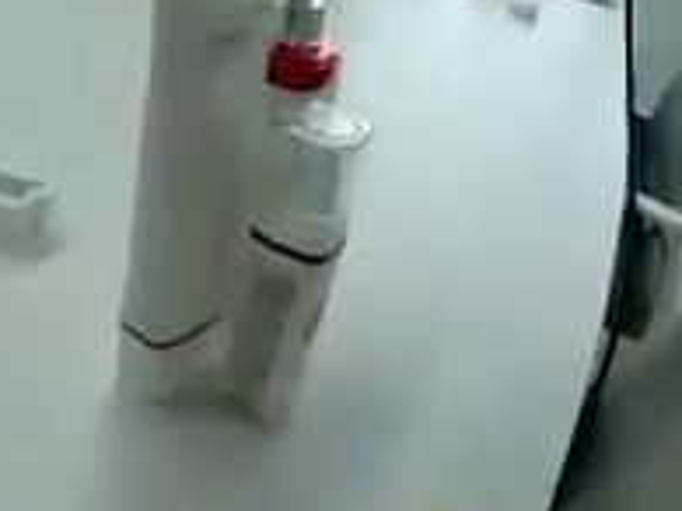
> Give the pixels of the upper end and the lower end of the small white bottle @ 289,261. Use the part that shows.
316,101 and 252,418
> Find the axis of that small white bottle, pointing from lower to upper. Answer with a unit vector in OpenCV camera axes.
[0.20, -0.83, -0.52]
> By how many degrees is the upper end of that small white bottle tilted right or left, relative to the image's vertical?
Right by 11°.
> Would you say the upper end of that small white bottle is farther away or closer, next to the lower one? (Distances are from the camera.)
Closer.
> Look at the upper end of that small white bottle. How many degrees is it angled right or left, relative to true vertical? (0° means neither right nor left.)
Left by 3°.
